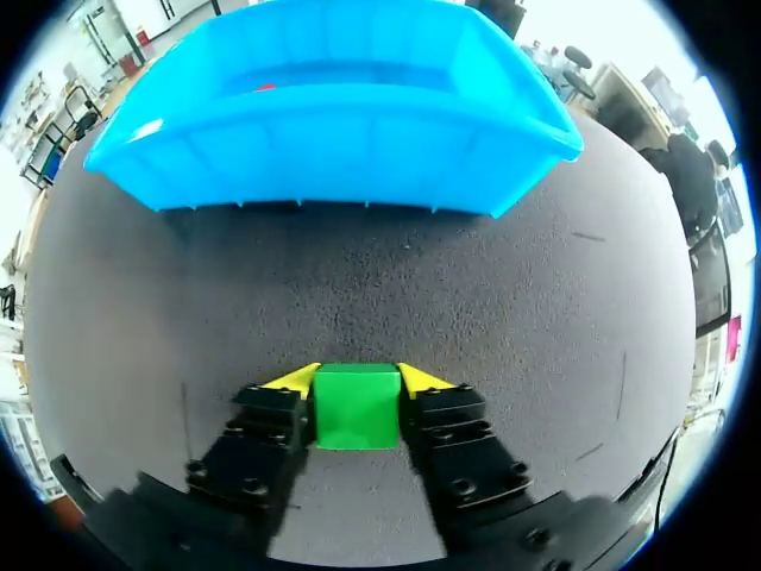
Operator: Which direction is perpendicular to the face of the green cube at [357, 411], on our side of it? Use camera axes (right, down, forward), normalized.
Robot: [0.10, -0.21, -0.97]
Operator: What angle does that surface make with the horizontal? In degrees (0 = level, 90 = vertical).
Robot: 2 deg.
